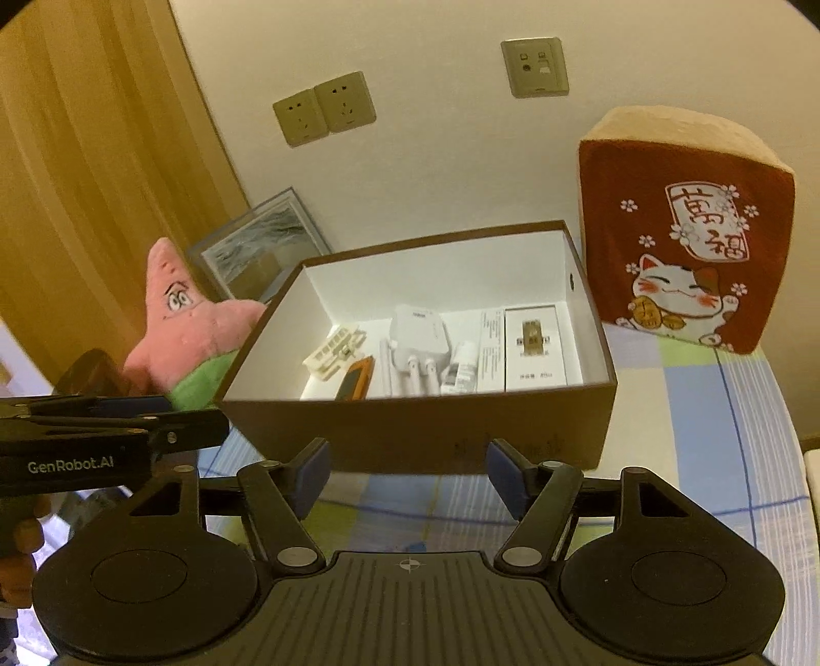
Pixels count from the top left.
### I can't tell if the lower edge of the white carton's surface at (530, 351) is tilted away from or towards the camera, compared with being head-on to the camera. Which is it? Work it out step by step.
Normal (right, down, forward): (-0.25, -0.74, -0.62)
Result: Towards.

